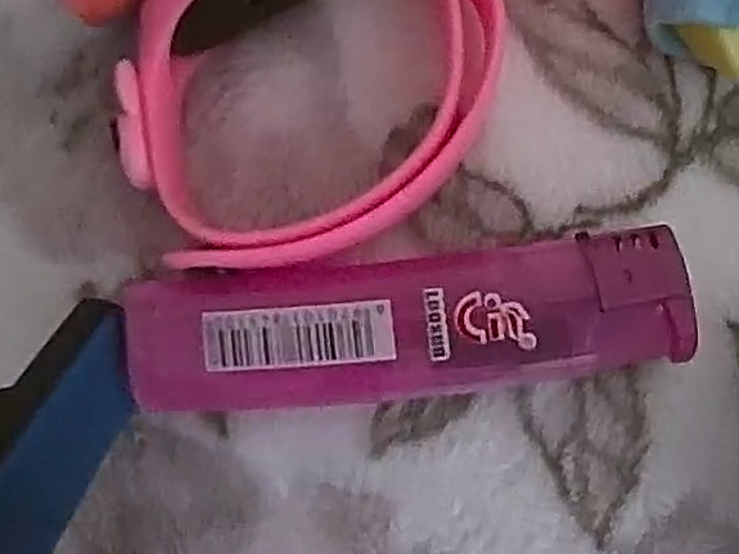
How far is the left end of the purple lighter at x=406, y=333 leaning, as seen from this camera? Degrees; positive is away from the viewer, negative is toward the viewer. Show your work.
Ends: left x=116, y=356; right x=693, y=286
Axis, right to left (right, down, forward): (-0.99, 0.12, 0.11)
Result: 5

